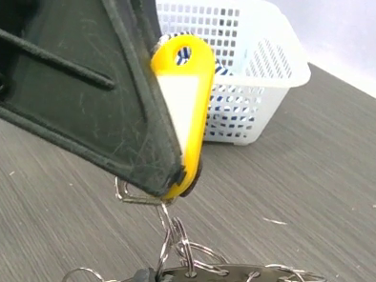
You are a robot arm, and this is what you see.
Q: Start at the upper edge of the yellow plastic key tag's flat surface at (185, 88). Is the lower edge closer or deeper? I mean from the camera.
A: Closer
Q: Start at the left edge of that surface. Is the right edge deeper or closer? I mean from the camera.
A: Closer
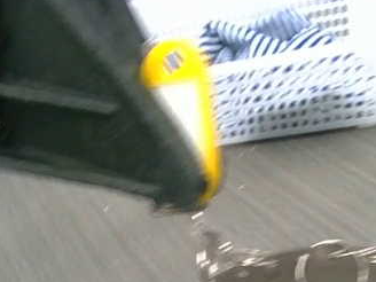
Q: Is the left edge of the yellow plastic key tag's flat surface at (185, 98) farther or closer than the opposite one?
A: Farther
